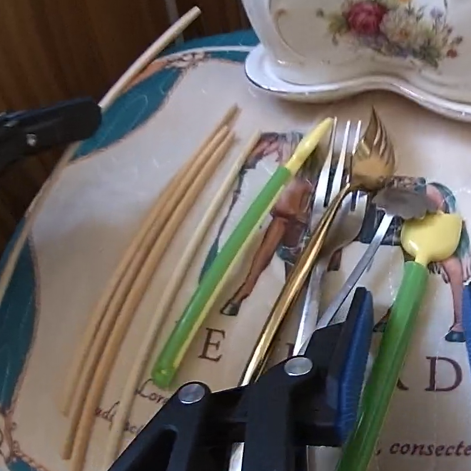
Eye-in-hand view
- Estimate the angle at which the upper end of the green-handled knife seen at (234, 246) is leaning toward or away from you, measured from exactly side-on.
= 16° away
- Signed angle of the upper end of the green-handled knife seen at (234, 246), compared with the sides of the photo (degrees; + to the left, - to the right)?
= -33
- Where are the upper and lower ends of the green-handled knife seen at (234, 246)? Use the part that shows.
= (330, 116) and (156, 384)
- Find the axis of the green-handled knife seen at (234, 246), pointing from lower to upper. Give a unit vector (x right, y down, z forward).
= x=0.56, y=-0.79, z=0.25
